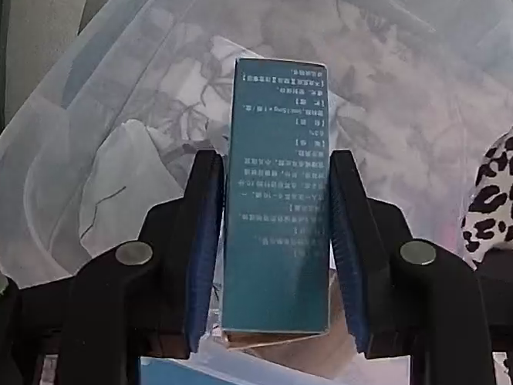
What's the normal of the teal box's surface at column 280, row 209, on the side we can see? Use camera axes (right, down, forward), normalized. x=0.06, y=-0.18, z=-0.98
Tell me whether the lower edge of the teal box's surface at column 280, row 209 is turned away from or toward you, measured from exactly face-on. toward
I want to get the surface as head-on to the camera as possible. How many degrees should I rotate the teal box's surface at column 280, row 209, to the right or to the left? turn it left by 6°
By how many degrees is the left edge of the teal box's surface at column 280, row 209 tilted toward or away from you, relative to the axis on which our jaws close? toward by 4°
